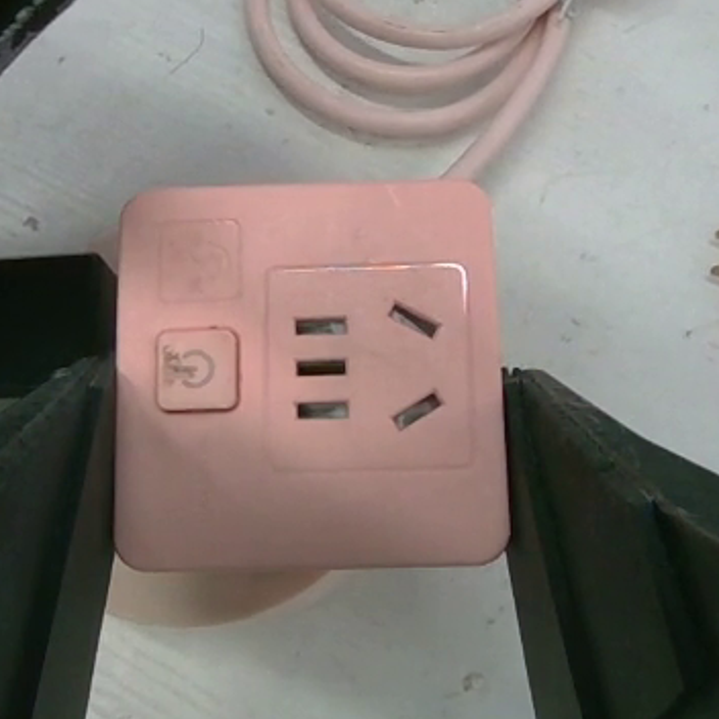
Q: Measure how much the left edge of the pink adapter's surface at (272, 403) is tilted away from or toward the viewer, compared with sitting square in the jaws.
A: 3 degrees away
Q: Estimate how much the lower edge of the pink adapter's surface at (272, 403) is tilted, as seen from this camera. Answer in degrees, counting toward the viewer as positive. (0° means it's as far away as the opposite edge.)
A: 4
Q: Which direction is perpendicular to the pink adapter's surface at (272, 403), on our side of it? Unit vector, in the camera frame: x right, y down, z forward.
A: x=0.00, y=-0.11, z=-0.99
